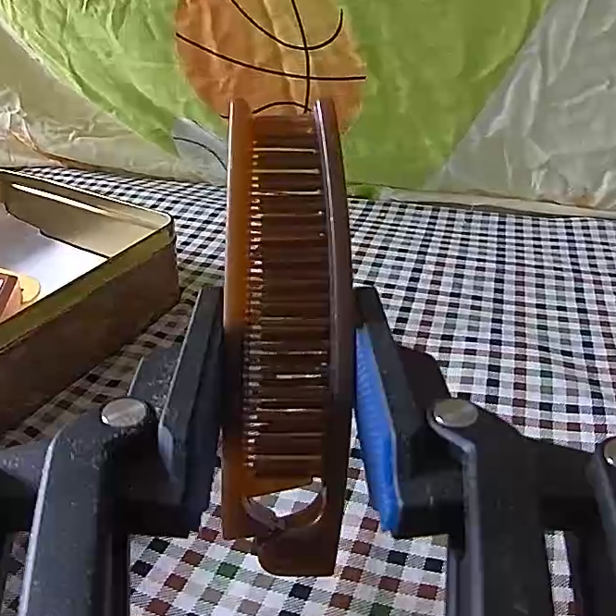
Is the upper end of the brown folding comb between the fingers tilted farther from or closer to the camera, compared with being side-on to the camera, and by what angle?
0°
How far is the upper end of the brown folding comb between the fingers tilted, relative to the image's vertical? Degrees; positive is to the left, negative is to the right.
-1
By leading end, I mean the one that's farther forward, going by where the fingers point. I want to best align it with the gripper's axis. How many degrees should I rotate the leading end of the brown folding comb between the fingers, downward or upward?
turn it downward by 56°
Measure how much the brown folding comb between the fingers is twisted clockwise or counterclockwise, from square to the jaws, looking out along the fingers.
clockwise by 1°
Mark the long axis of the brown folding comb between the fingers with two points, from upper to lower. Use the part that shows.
column 290, row 100 and column 280, row 575
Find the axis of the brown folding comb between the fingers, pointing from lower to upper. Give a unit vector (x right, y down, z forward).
x=0.01, y=-1.00, z=0.06
